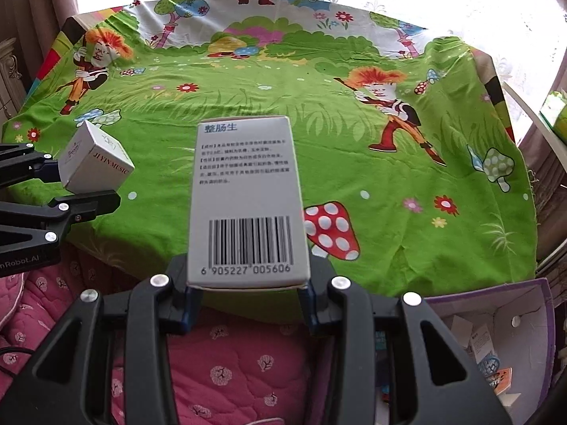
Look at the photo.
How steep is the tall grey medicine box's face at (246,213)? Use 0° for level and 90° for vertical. 15 degrees.
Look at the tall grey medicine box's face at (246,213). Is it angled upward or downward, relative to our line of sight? Up.
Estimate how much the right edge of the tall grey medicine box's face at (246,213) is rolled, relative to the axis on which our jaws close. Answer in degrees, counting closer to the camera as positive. 4
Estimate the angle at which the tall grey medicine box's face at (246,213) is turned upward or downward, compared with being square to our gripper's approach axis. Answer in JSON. {"direction": "up", "degrees": 45}
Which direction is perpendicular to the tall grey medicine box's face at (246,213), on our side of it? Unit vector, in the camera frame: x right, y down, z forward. [0.06, -0.34, -0.94]
